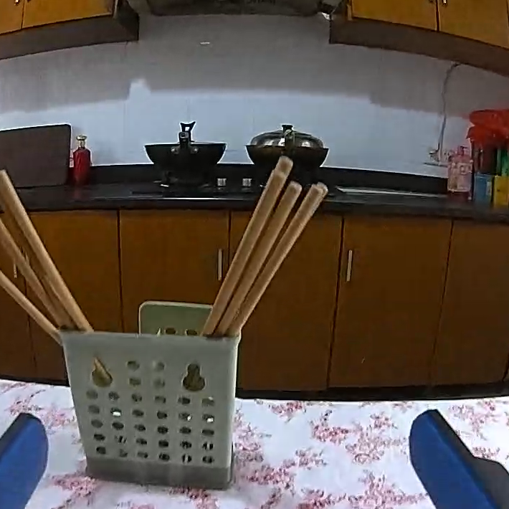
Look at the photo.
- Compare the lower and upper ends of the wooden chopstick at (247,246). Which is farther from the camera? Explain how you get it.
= Ends: lower (206,336); upper (287,157)
Axis, upper to lower (right, down, forward): x=-0.36, y=0.76, z=0.54
Result: the lower end
